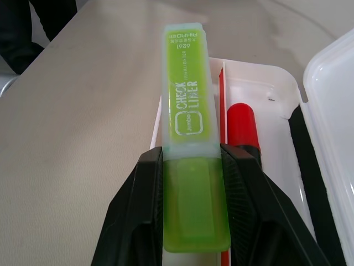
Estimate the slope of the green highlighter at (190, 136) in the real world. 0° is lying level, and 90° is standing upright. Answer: 8°
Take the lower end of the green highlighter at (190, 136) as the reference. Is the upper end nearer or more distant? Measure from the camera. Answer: more distant
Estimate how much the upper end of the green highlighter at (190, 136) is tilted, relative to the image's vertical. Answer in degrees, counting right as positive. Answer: -4
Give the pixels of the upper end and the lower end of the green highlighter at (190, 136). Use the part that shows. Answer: (182, 23) and (197, 252)
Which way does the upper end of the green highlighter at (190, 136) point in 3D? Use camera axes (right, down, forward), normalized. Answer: [-0.03, -0.91, 0.41]
